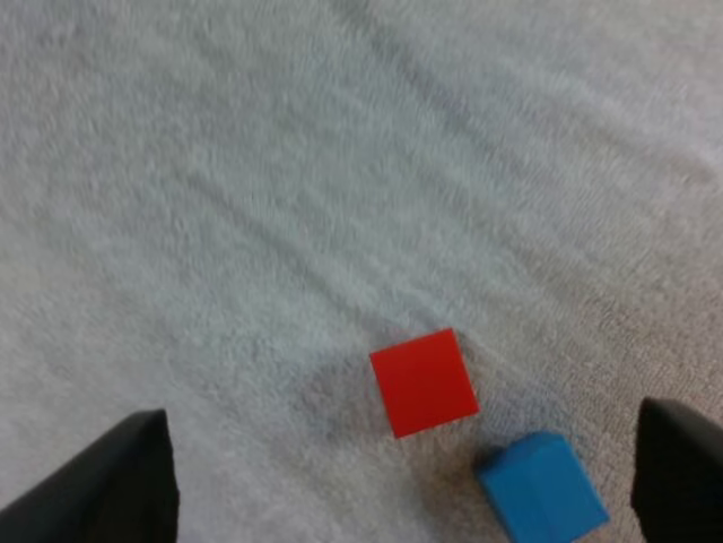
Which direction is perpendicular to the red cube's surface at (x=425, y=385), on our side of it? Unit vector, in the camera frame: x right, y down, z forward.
x=-0.02, y=-0.15, z=-0.99
